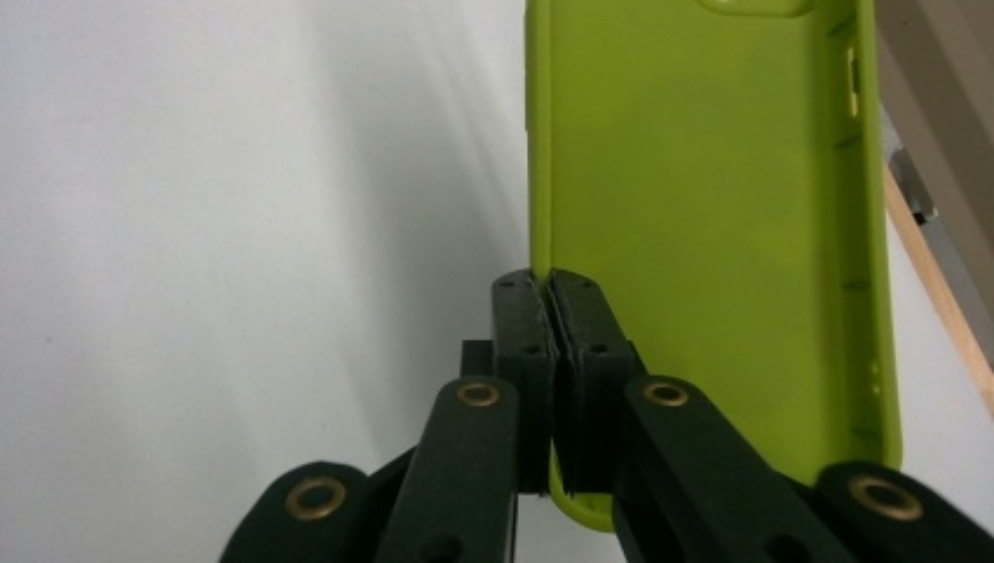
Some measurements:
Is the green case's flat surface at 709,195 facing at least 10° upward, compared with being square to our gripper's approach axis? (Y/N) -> Y
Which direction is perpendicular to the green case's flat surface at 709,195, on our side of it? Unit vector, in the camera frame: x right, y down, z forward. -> (0.03, -0.05, -1.00)
